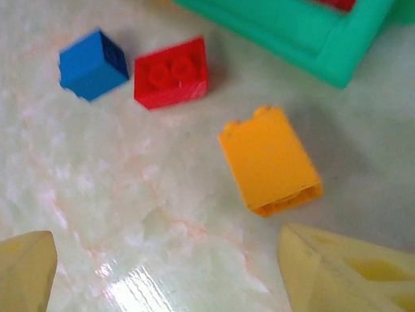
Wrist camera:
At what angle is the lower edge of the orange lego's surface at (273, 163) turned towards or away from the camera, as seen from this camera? towards by 14°
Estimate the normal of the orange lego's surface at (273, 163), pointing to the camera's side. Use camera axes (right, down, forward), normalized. x=-0.32, y=-0.26, z=-0.91
